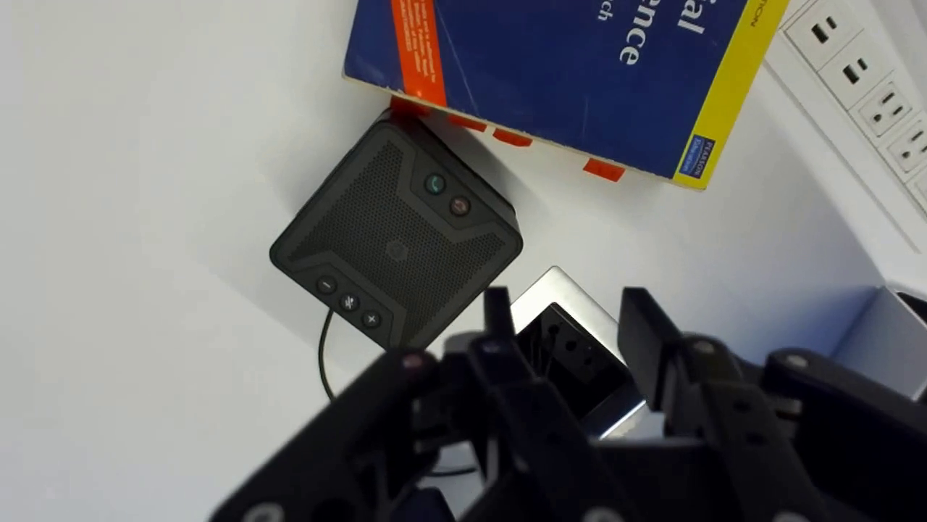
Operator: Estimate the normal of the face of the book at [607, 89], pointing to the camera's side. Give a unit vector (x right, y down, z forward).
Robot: (0.04, 0.32, -0.95)
